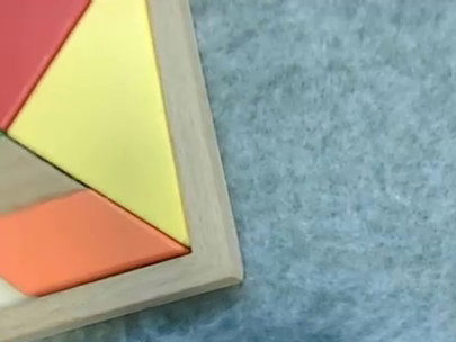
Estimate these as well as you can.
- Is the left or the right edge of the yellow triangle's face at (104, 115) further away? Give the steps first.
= Normal (right, down, forward): (-0.36, -0.33, -0.88)
Result: Left.
